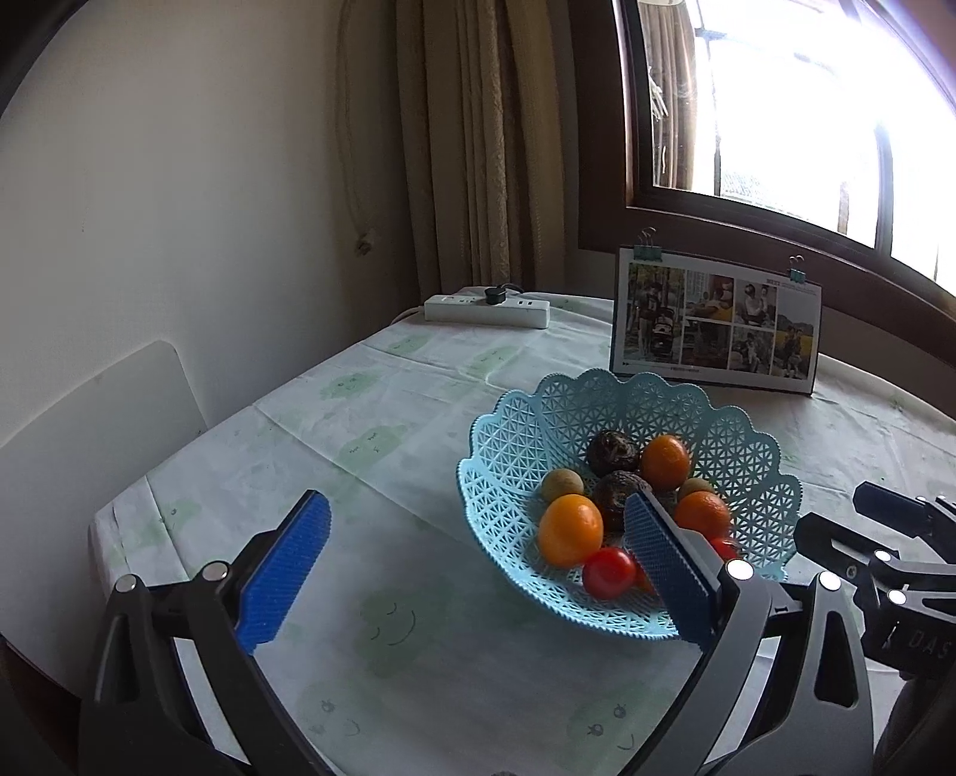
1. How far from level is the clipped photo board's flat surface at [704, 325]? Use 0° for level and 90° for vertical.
72 deg
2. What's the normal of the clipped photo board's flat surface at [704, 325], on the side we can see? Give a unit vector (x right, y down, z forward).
x=-0.23, y=0.22, z=-0.95
